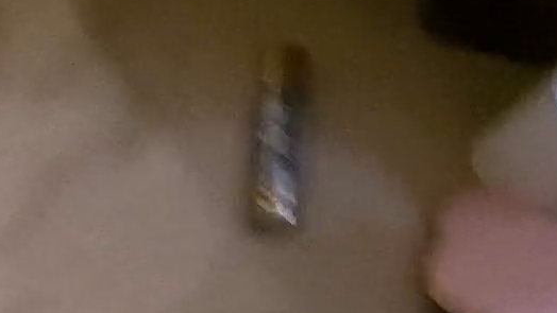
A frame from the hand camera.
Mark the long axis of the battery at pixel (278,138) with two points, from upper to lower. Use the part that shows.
(285,43) and (272,233)
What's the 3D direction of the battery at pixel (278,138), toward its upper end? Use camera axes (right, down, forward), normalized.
(0.06, -0.95, 0.30)
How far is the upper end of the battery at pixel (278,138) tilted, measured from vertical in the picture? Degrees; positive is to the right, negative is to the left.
4
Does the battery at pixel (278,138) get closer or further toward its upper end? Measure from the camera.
Further.
